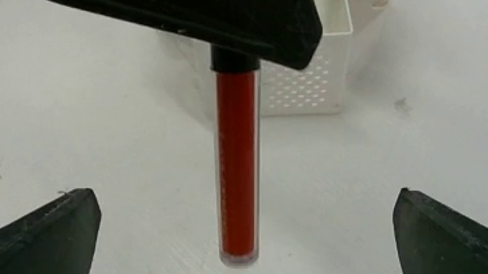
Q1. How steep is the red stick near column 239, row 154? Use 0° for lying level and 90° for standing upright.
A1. 60 deg

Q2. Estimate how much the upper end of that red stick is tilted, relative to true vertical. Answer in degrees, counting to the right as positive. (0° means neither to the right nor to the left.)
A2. 7

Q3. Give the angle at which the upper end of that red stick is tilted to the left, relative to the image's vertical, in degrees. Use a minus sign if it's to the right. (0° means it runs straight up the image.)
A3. 0

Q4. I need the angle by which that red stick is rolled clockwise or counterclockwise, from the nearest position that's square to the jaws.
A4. CW by 1 deg

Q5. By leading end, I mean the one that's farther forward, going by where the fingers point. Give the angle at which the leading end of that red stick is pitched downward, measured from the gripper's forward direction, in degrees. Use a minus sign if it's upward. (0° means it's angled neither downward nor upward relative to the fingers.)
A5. -66

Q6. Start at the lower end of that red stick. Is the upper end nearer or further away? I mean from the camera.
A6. nearer

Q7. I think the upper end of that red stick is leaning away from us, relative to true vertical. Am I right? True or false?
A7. true

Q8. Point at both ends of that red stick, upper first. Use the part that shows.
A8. column 239, row 47 and column 238, row 263

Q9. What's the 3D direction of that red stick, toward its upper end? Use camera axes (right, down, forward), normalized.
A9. x=0.01, y=-0.90, z=-0.44

